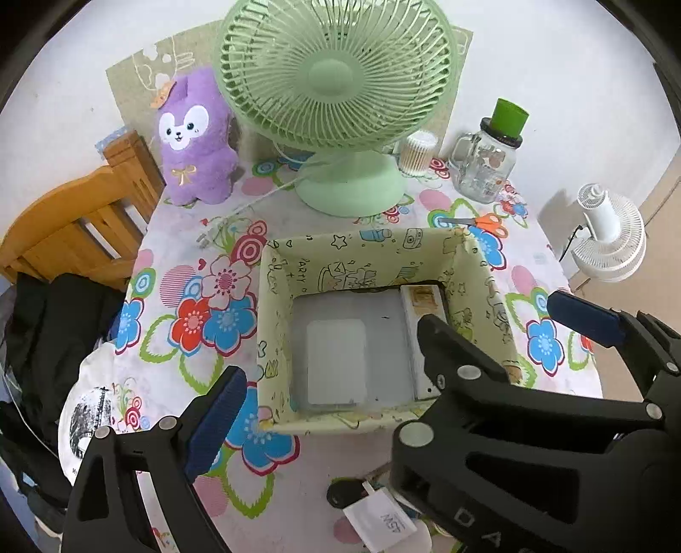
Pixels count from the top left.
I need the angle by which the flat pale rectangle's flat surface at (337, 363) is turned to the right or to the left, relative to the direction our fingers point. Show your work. Normal (right, down, forward): [-0.05, -0.53, -0.85]
Fingers: [0.00, -0.19, 0.98]
Result: 4° left.
